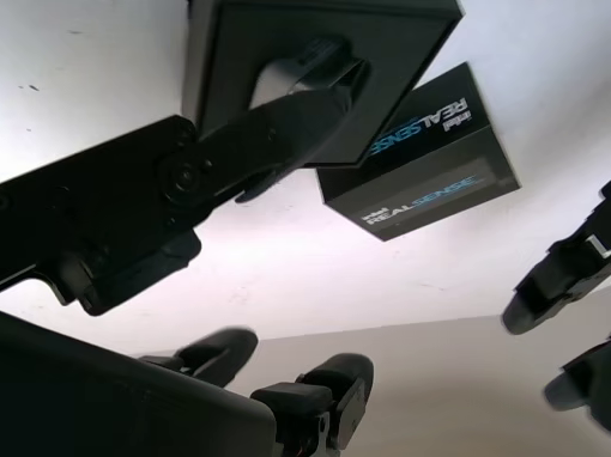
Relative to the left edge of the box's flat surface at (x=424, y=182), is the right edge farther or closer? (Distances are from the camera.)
Farther

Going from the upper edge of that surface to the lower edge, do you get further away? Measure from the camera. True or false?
True

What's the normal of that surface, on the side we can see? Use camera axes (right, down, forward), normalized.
(0.19, 0.88, -0.43)

